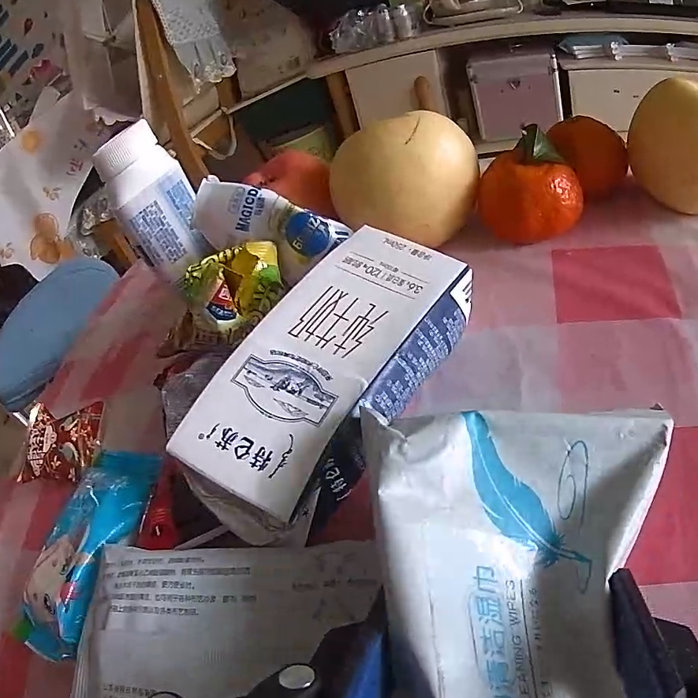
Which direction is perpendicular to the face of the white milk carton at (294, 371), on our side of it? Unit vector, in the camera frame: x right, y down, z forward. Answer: x=-0.04, y=-0.64, z=-0.77
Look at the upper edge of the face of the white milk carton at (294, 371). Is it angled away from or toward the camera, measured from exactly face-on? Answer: Away.
